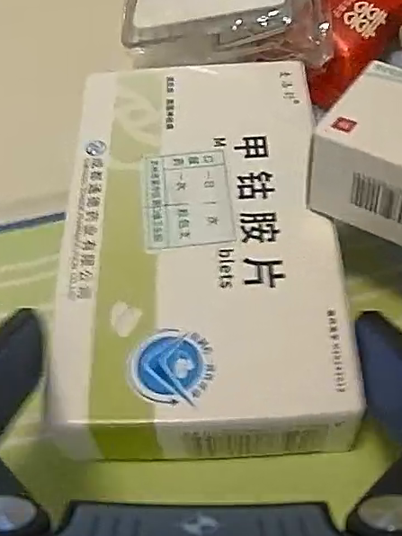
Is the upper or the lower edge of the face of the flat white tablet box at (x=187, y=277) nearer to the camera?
lower

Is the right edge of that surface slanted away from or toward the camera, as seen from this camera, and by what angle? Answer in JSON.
{"direction": "toward", "degrees": 6}

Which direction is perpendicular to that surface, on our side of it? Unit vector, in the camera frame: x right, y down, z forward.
[-0.07, -0.55, -0.83]

